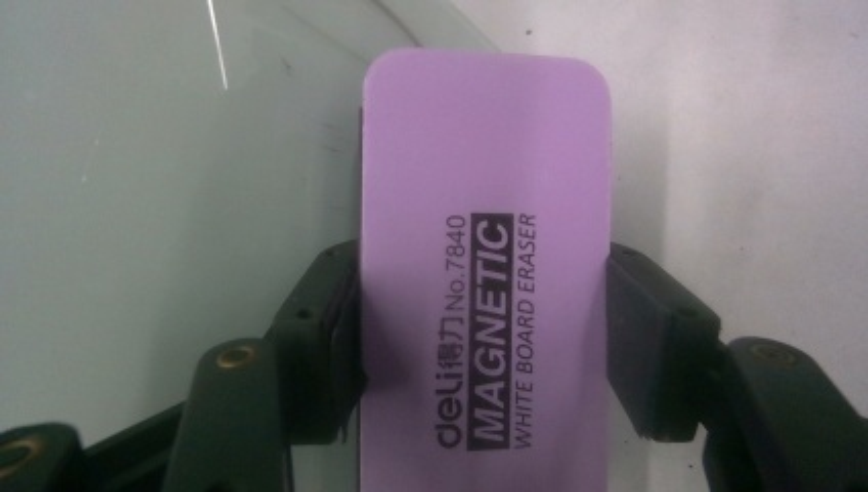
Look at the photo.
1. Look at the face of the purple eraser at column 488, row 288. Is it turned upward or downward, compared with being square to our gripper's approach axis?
Up
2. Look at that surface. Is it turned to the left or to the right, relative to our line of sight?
Right
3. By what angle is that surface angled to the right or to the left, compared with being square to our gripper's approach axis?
5 degrees right
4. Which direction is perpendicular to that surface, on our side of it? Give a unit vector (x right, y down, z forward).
x=0.08, y=-0.04, z=-1.00
